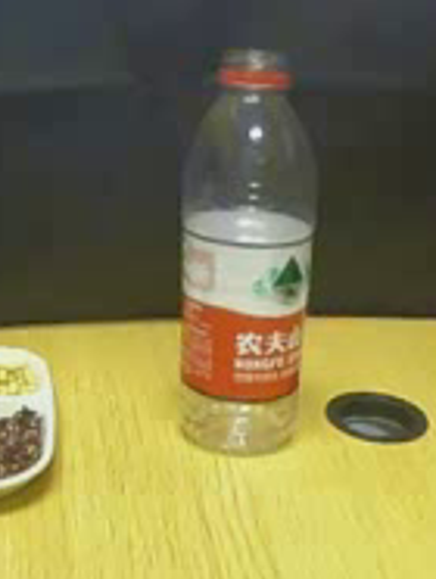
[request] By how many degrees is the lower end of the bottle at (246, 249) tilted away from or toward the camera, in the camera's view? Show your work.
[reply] Ends: lower (233, 451); upper (252, 50)
Axis, upper to lower (right, down, forward): x=-0.05, y=0.98, z=0.18
Result: away from the camera by 8 degrees
